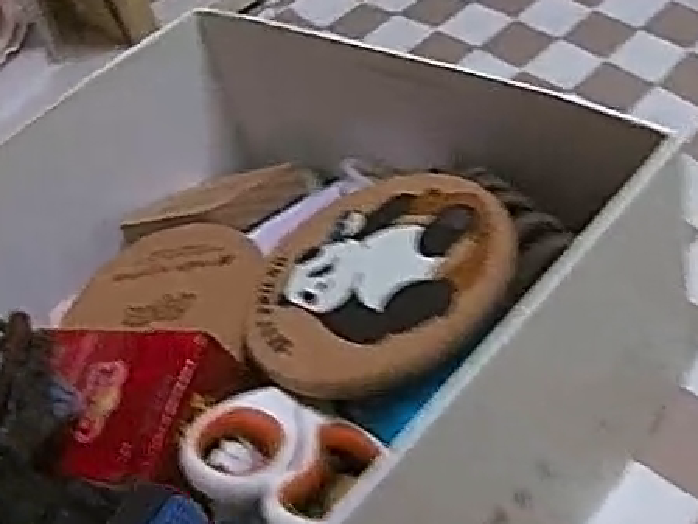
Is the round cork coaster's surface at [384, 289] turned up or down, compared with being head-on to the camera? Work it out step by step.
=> Normal (right, down, forward): [-0.43, -0.70, -0.57]
Result: up
